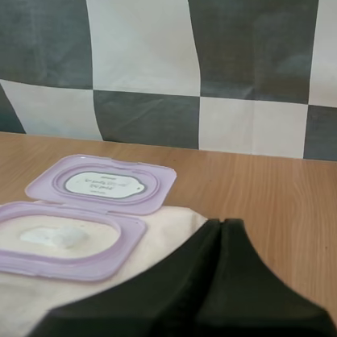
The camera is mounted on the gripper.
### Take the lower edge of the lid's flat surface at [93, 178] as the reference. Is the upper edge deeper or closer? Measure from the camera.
deeper

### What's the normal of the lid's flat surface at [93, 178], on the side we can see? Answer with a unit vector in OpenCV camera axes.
x=0.00, y=-0.80, z=-0.59

